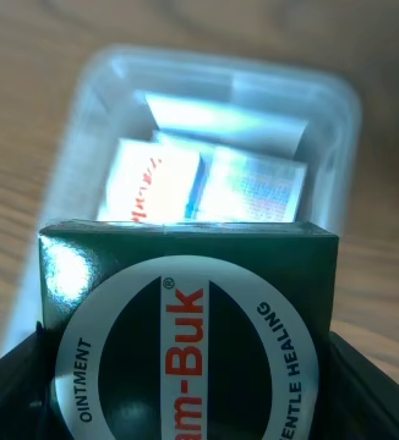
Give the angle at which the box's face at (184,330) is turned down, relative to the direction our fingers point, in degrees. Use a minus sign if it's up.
-20
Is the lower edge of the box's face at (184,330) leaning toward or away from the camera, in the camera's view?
Away.
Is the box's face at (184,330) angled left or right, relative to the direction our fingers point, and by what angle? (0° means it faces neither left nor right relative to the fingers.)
Left by 1°.
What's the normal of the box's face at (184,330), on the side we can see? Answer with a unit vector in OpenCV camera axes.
x=0.01, y=0.08, z=-1.00
